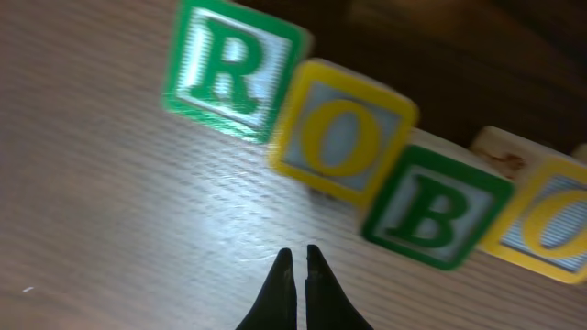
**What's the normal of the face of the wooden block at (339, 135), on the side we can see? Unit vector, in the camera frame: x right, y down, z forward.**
x=-0.11, y=0.34, z=-0.93

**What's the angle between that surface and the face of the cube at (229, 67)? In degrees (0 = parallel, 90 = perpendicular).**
1°

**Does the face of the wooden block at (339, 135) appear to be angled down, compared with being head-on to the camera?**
yes

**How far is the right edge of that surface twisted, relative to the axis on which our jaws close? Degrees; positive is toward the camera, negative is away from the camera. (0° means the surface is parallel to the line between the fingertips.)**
6

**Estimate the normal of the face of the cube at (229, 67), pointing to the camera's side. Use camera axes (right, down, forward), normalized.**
x=-0.12, y=0.34, z=-0.93

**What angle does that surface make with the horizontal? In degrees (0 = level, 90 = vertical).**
0°

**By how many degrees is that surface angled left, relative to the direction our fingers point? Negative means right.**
7

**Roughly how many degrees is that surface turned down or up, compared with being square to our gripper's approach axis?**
5° up

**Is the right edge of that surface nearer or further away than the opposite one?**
nearer

